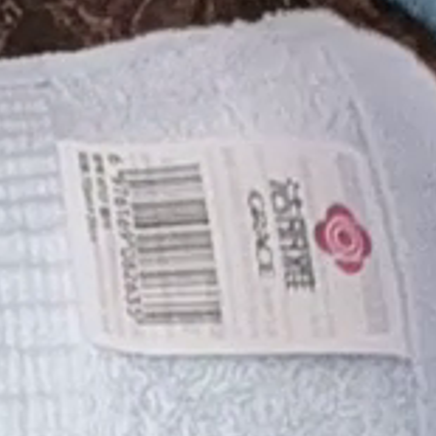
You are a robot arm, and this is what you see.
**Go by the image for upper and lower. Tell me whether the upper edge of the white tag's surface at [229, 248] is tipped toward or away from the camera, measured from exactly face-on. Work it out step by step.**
Normal (right, down, forward): x=0.19, y=-0.57, z=-0.80
Result: away

